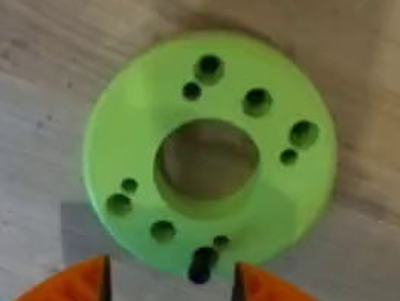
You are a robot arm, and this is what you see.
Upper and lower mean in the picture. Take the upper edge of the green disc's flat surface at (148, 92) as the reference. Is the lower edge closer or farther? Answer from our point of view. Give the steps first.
Normal (right, down, forward): x=-0.01, y=0.31, z=-0.95
Result: farther
